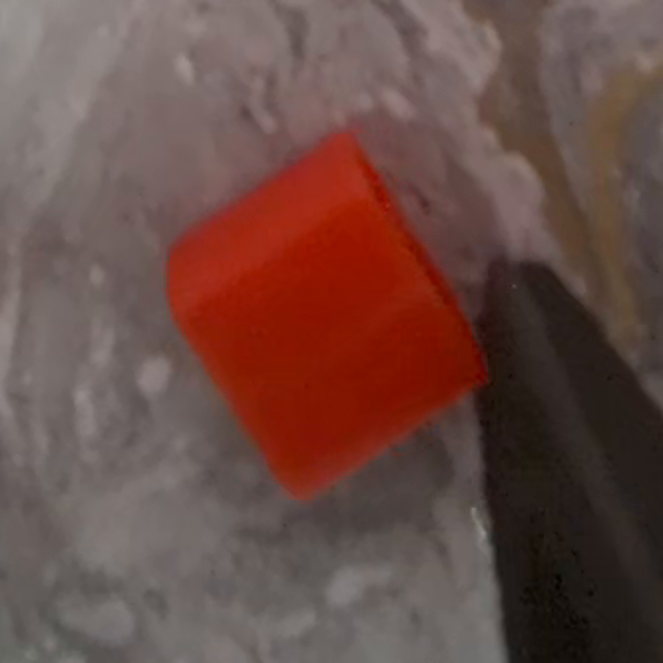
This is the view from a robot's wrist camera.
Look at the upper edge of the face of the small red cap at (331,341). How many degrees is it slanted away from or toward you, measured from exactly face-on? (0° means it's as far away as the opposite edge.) Toward by 34 degrees.
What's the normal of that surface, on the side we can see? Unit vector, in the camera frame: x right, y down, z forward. [0.10, 0.56, -0.82]
